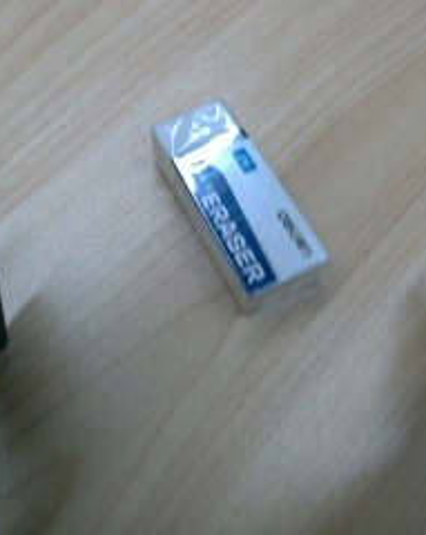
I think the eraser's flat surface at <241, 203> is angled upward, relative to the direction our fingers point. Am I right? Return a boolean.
True

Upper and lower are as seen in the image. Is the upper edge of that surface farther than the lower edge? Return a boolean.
True

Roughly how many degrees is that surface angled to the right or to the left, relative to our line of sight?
To the right by 4°

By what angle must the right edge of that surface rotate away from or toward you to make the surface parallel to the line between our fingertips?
Turn it away from me by 1°

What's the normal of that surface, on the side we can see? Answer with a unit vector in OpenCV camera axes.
(0.01, -0.36, -0.93)

